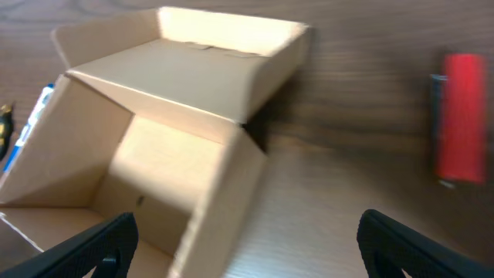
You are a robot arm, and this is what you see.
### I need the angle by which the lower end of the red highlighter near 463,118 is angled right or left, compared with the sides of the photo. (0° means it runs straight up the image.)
3° left

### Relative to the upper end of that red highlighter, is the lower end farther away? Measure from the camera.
Nope

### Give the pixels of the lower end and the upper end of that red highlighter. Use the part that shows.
459,183 and 466,51

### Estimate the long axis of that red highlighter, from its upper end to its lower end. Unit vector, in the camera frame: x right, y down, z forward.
[-0.16, 0.98, -0.12]

